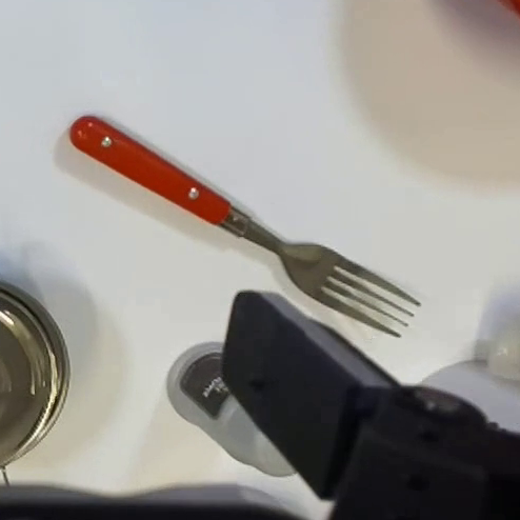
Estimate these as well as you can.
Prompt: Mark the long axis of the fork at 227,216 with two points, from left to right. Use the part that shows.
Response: 73,124 and 408,324

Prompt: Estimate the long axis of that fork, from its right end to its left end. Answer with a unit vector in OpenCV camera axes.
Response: (-0.71, -0.47, -0.53)

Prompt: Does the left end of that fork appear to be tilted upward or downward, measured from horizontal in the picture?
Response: up

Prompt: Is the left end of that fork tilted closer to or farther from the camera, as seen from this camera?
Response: closer

